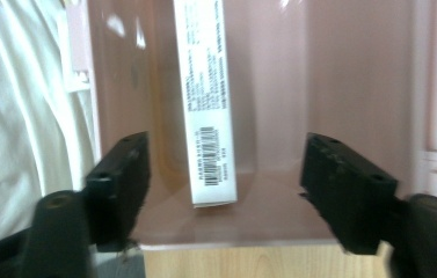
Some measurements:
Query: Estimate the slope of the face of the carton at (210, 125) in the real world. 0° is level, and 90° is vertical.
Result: 3°
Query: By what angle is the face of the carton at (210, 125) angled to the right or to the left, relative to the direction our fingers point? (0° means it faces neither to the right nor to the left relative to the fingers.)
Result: left by 3°
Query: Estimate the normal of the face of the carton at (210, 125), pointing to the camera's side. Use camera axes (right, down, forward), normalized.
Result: x=0.03, y=0.08, z=-1.00
